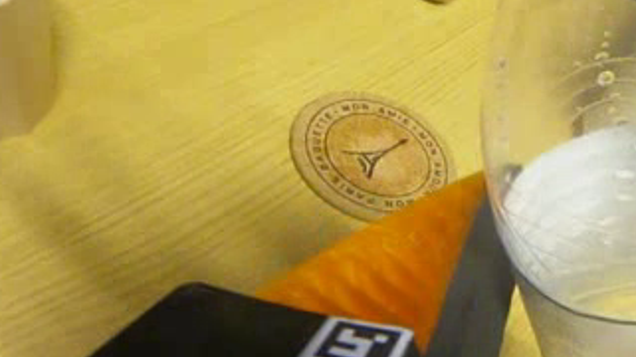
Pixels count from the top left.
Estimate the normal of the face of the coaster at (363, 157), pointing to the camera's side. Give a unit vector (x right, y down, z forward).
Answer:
(0.19, -0.58, -0.79)
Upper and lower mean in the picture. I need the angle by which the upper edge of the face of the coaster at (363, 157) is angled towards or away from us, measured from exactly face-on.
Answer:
39 deg away
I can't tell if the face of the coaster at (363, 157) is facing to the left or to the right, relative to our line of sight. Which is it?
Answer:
right
